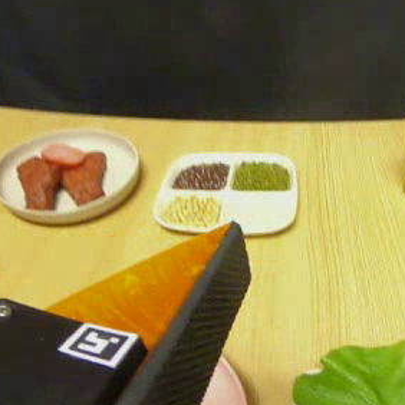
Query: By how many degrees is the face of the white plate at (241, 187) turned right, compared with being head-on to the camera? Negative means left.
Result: -7
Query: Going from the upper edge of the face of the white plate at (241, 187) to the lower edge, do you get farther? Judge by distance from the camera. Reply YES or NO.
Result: NO
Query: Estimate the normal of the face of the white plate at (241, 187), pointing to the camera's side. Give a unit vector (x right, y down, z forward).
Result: [-0.13, -0.73, -0.68]
